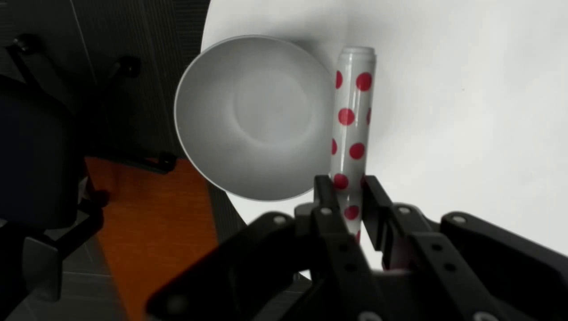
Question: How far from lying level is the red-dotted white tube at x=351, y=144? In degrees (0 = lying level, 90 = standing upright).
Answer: 17 degrees

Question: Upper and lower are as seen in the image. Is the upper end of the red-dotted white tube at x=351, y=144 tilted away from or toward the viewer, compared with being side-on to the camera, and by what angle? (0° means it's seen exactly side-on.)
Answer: 7 degrees toward the viewer

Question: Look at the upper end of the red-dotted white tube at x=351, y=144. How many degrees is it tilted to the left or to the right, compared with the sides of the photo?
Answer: 3 degrees to the right

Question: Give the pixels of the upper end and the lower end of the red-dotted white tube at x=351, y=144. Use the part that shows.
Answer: x=356, y=46 and x=346, y=238

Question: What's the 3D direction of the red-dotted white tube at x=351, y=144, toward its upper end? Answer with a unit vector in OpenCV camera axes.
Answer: (0.02, -0.99, -0.16)

